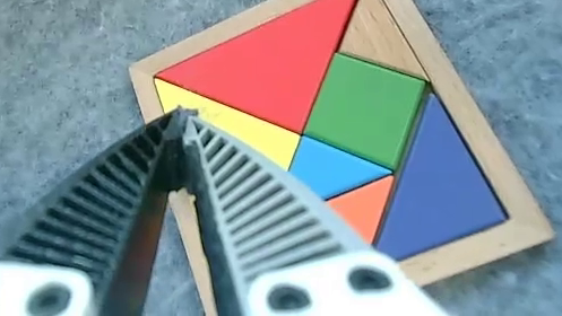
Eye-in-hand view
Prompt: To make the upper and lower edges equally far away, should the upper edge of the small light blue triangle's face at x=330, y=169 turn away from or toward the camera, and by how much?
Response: turn it 5° toward the camera

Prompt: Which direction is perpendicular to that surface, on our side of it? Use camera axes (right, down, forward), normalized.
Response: x=-0.12, y=-0.11, z=-0.99

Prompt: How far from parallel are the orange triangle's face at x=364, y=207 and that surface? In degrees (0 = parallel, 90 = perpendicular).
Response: 3°

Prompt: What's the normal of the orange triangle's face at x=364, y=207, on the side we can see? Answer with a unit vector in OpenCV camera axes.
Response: x=-0.08, y=-0.08, z=-0.99

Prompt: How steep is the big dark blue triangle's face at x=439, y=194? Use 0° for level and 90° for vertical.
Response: 3°

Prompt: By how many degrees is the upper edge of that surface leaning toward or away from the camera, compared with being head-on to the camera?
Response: 3° away

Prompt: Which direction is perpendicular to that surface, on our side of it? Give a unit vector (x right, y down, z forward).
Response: x=-0.10, y=-0.10, z=-0.99

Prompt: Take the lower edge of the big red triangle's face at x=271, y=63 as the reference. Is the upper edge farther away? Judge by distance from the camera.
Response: yes

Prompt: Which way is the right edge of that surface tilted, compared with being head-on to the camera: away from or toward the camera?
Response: toward

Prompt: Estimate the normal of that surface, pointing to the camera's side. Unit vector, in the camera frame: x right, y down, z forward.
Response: x=-0.13, y=-0.13, z=-0.98

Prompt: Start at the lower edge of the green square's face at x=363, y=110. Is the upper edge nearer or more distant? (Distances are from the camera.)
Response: more distant

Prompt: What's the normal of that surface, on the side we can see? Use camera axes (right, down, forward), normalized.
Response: x=-0.11, y=-0.12, z=-0.99

